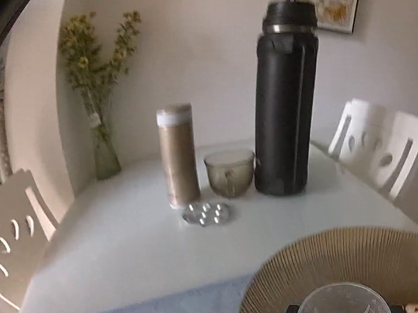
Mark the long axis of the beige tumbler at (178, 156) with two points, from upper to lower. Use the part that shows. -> (173, 105) and (186, 207)
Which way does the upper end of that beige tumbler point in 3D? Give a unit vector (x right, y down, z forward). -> (-0.12, -0.95, -0.30)
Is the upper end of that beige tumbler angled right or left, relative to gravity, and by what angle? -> 0 degrees
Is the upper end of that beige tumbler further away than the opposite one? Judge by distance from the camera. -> no
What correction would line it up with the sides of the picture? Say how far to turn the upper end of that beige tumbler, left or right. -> turn it 7 degrees right
